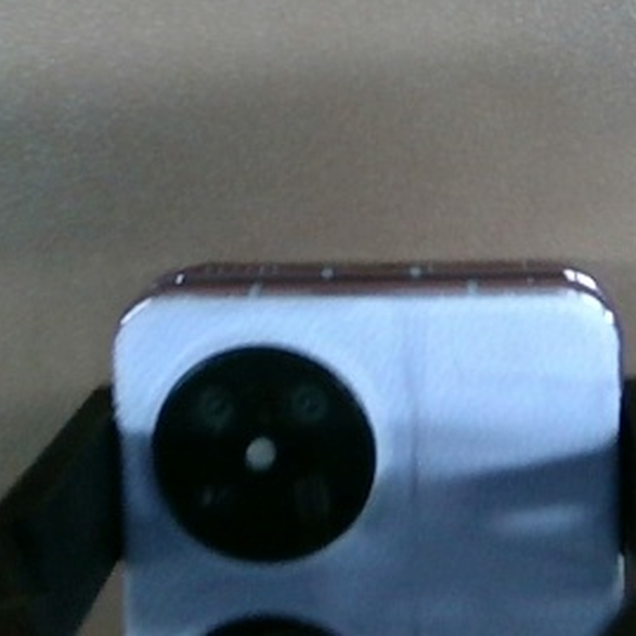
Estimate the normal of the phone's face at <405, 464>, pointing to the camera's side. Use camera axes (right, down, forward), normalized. x=-0.09, y=0.26, z=-0.96
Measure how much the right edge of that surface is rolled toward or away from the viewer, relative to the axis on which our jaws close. away from the viewer by 1°
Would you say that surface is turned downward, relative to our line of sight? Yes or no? yes
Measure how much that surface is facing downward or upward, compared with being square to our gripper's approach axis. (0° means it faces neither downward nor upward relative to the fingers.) upward by 6°
